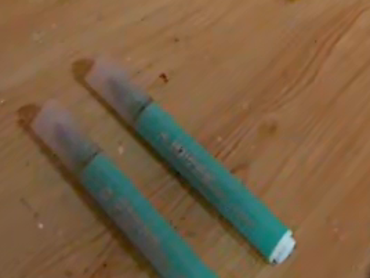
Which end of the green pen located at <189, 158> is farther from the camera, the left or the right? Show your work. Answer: Ends: right <288, 254>; left <91, 64>
Axis, left to right (right, down, forward): (0.72, 0.64, -0.28)
Result: Left.
